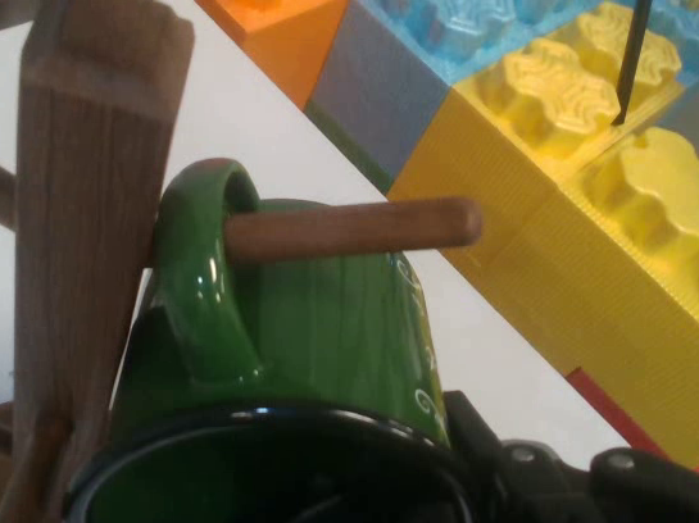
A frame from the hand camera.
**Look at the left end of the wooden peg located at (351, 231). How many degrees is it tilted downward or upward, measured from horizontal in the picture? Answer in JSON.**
{"direction": "down", "degrees": 4}

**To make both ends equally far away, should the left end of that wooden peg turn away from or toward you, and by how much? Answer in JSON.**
{"turn": "toward", "degrees": 5}

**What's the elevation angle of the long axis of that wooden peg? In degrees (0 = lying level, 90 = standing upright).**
27 degrees.

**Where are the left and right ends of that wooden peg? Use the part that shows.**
(225, 240) and (482, 221)

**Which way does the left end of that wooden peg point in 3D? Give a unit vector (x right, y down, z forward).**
x=-0.99, y=0.06, z=0.09

